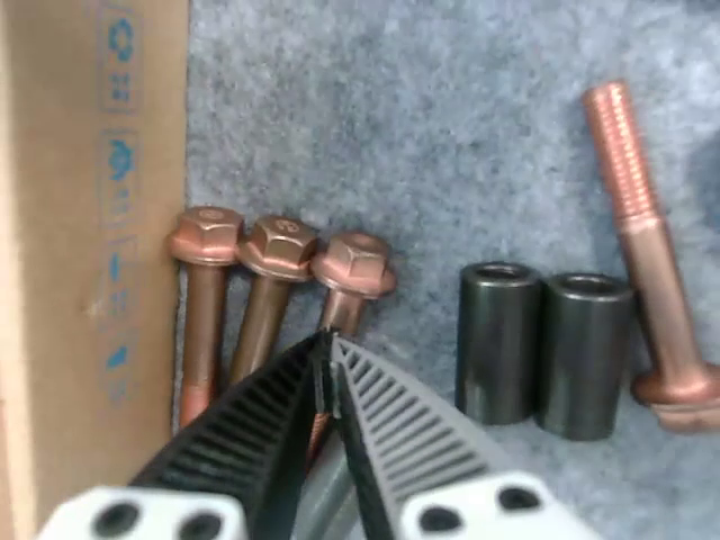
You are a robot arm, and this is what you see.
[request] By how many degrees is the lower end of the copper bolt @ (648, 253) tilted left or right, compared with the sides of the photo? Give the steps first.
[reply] Ends: lower (694, 431); upper (603, 84)
Result: 15 degrees right
